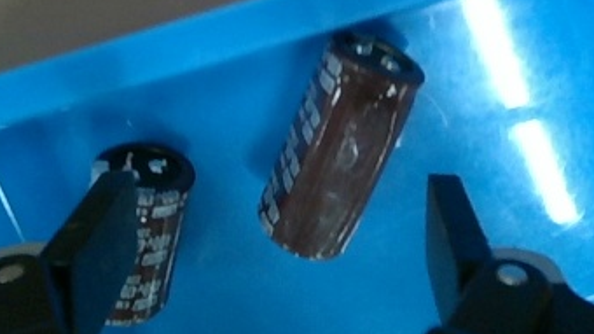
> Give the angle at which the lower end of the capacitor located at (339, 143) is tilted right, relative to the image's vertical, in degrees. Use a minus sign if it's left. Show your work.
Ends: lower (294, 253); upper (381, 40)
Result: -22
